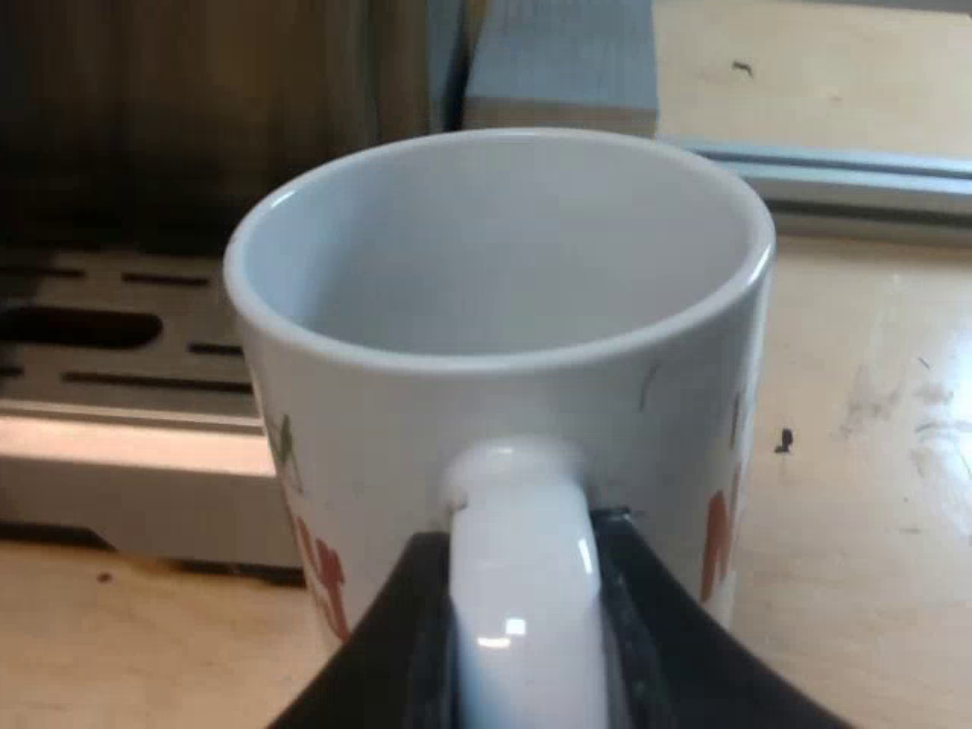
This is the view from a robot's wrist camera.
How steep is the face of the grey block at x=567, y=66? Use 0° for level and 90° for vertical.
1°
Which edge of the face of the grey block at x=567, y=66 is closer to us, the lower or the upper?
lower
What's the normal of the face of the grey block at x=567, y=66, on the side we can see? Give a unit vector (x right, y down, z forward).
(0.03, -0.72, -0.70)
